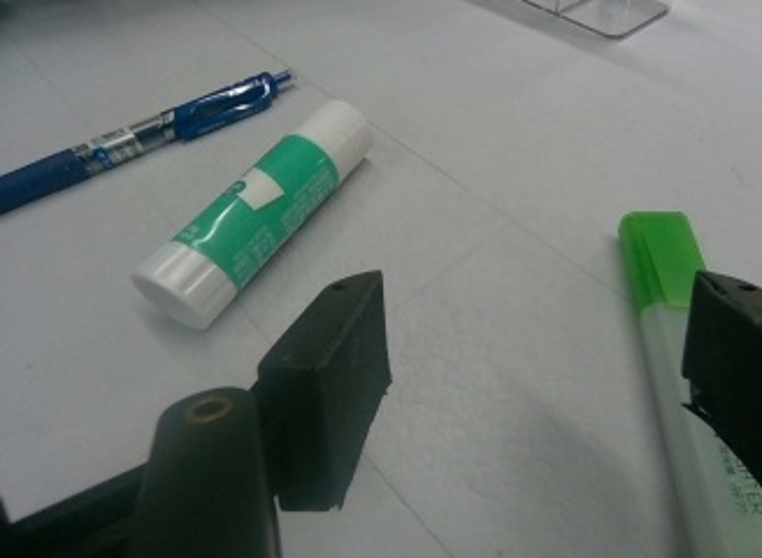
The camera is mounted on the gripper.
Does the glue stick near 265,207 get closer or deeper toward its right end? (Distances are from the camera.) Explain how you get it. Ends: right 359,113; left 161,311
Axis, left to right (right, down, forward): [0.51, -0.73, 0.46]
Result: Deeper
